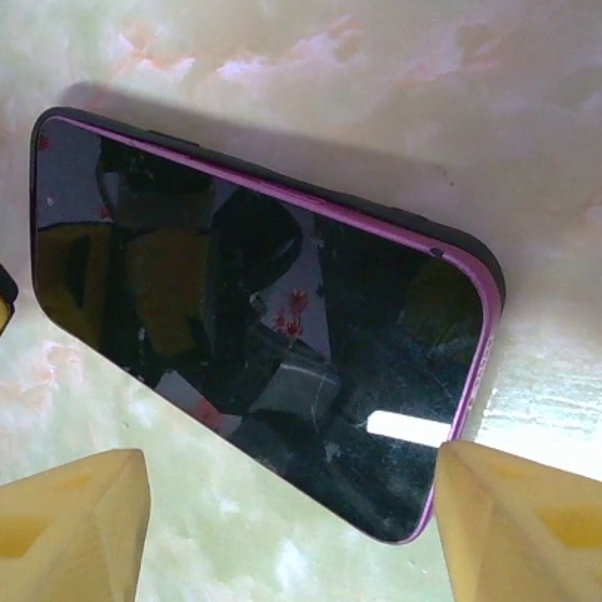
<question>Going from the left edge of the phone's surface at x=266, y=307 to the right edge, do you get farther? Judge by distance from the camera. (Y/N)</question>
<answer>N</answer>
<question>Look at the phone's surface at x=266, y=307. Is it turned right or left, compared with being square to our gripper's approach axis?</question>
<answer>left</answer>
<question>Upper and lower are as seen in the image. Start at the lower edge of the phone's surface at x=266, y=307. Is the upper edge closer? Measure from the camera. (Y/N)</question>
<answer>Y</answer>
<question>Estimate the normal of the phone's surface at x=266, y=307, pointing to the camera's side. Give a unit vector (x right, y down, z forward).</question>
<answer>[-0.56, 0.30, -0.78]</answer>
